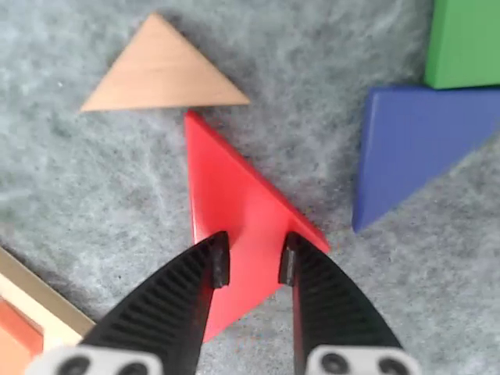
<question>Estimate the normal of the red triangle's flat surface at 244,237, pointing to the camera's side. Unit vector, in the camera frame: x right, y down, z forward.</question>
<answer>[-0.11, 0.42, -0.90]</answer>
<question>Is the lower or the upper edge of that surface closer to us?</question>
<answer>The upper edge</answer>
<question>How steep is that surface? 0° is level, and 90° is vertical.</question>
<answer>4°</answer>
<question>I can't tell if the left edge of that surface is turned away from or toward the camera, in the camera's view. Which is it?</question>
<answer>Away from the camera</answer>
